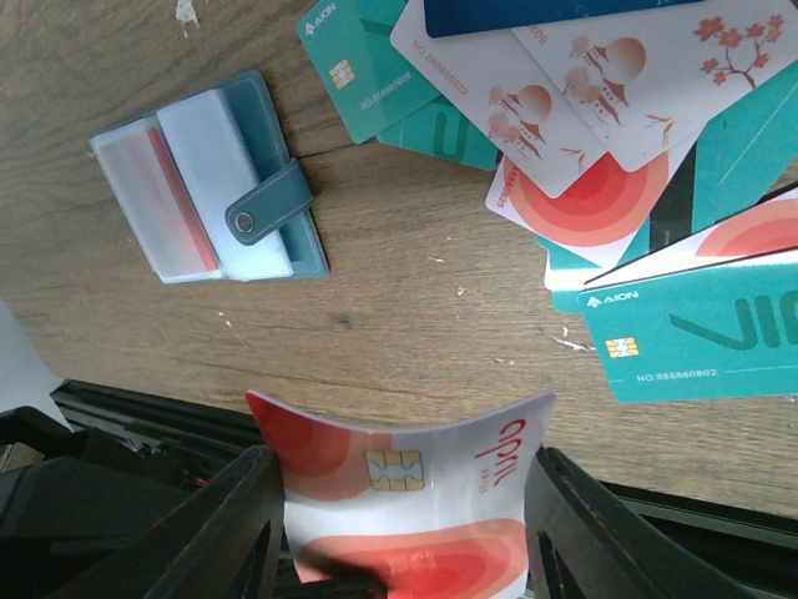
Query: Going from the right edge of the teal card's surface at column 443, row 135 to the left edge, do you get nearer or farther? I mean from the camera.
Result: Farther
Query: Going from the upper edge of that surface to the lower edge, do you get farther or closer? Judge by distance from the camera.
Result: Farther
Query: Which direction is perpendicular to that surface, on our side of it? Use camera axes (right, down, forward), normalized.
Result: [-0.50, 0.48, -0.72]
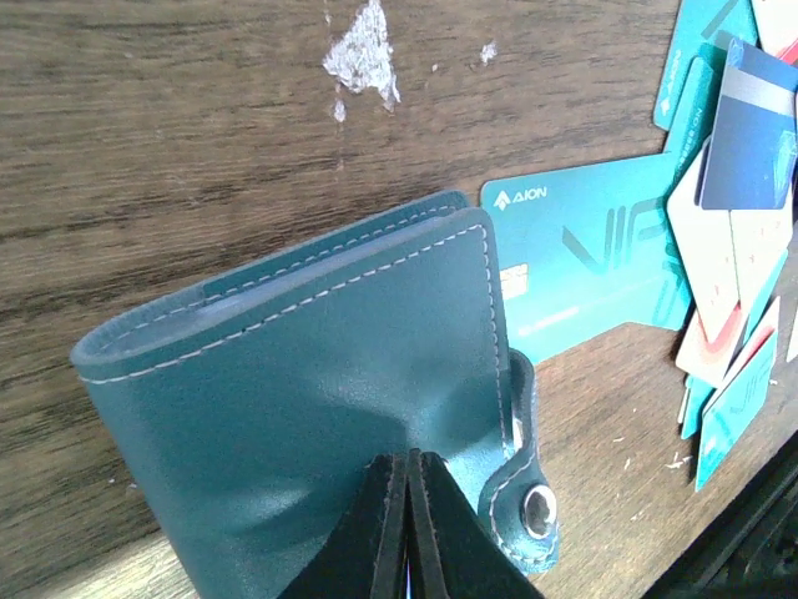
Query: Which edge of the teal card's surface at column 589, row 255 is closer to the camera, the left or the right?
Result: Left
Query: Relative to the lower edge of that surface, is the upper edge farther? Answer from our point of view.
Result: No
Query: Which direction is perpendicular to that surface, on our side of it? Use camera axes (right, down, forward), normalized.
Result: [0.56, 0.26, -0.78]
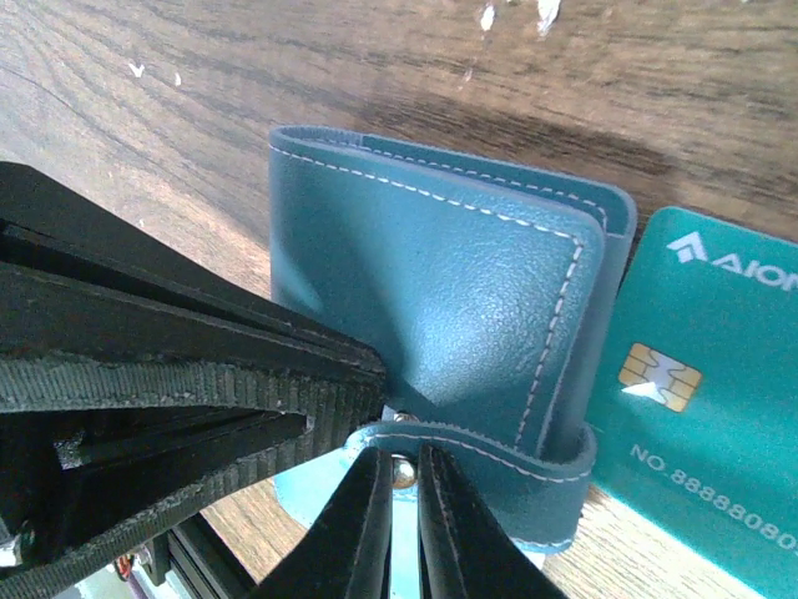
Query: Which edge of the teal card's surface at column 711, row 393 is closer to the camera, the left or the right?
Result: Right
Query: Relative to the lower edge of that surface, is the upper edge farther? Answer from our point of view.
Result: No
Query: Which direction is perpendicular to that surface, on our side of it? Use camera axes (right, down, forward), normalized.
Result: [-0.66, 0.27, -0.70]
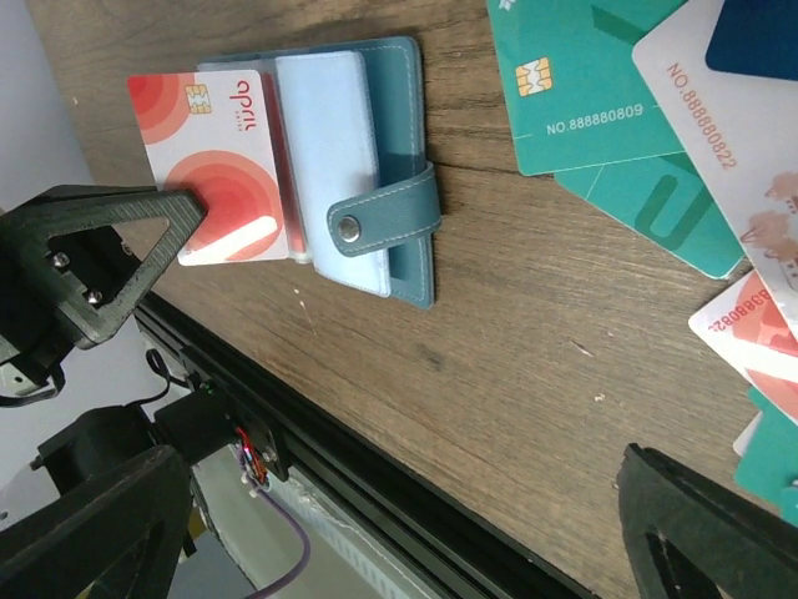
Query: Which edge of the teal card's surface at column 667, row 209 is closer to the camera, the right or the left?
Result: Right
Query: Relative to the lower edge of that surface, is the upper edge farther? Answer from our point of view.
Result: No
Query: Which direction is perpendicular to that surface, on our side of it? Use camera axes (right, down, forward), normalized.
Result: [-0.71, 0.38, -0.59]
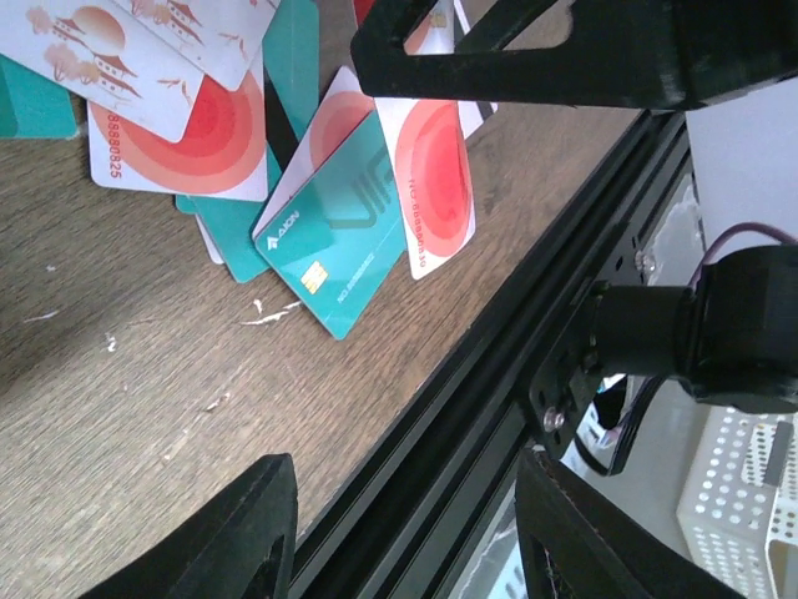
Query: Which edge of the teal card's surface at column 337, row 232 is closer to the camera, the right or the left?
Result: Left
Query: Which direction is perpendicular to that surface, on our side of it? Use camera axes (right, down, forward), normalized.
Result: [0.72, 0.03, -0.69]
